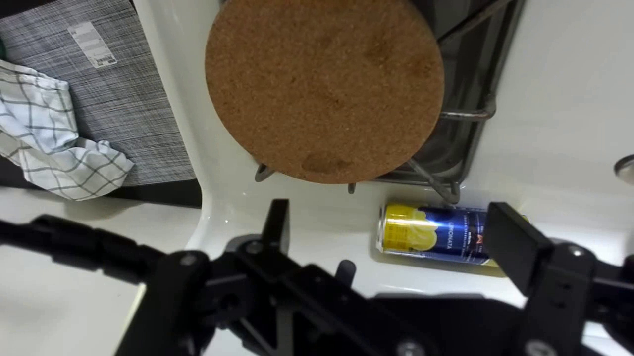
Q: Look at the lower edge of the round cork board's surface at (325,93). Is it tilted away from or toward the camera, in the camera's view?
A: away from the camera
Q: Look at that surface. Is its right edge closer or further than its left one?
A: closer
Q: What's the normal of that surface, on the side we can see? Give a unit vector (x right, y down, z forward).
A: (-0.16, 0.67, -0.72)
